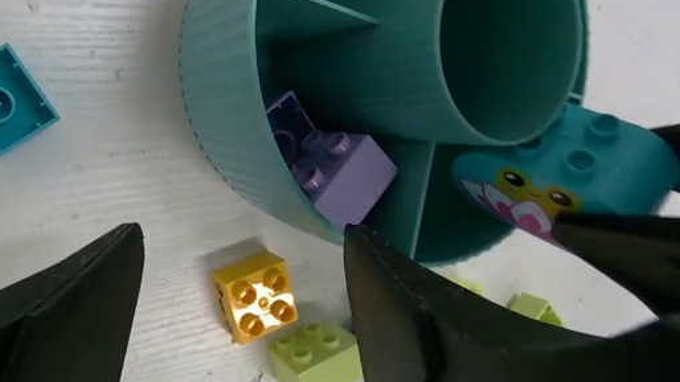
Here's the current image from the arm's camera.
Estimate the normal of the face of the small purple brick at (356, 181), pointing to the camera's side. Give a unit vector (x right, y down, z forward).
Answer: [0.58, 0.13, -0.80]
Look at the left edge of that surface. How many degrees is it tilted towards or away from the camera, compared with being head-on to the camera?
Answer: 38 deg towards
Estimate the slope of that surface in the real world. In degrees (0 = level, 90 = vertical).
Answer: 2 deg
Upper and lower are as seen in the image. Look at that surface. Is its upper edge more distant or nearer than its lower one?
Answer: nearer
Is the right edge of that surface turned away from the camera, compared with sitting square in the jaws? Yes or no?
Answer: yes
